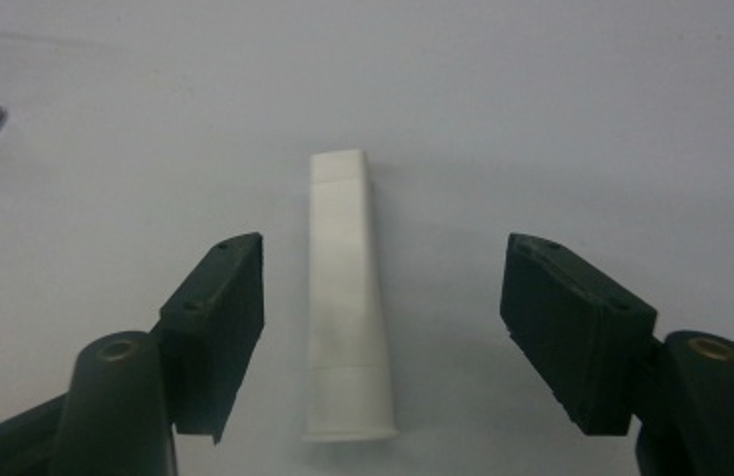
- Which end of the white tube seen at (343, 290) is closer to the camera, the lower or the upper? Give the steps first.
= Ends: upper (337, 151); lower (349, 440)
Axis, lower to upper (right, down, forward): x=-0.06, y=-0.93, z=0.35
Result: the lower end
